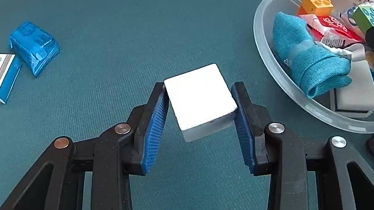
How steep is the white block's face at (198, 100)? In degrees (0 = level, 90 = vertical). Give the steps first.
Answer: Normal (right, down, forward): [-0.05, -0.36, -0.93]
Up: [-0.03, -0.45, -0.89]
Result: 6 degrees
